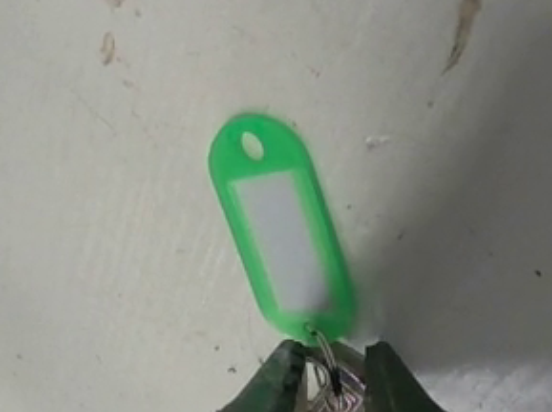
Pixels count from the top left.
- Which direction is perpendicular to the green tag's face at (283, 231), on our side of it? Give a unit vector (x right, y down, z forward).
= x=-0.50, y=0.41, z=-0.76
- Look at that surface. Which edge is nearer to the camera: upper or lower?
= upper
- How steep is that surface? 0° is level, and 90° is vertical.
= 1 degree
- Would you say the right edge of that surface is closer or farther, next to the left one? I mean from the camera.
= closer
